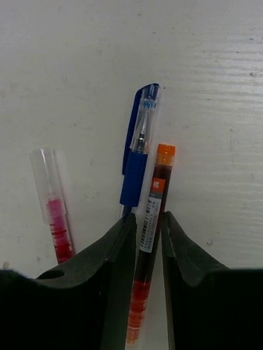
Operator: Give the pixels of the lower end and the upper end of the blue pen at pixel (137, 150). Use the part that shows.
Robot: (126, 216) and (149, 82)
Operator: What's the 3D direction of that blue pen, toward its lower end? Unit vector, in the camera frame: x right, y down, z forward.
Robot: x=-0.17, y=0.99, z=0.05
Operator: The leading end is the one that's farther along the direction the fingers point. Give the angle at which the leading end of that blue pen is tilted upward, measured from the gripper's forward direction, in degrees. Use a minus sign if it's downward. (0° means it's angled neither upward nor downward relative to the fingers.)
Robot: 43
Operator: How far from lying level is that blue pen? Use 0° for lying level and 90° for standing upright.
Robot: 3 deg
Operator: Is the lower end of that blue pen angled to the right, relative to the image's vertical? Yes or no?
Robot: No
